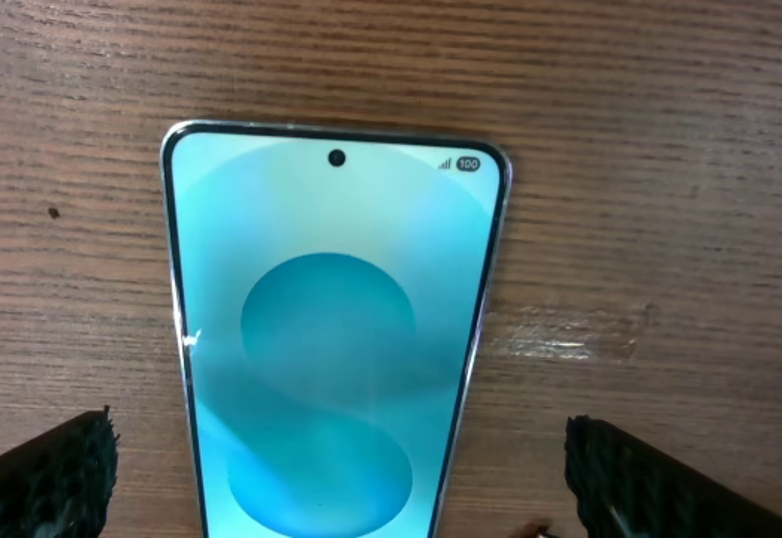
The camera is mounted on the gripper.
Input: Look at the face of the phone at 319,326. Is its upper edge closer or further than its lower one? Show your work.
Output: Normal (right, down, forward): x=0.08, y=0.42, z=-0.90
Result: Closer.
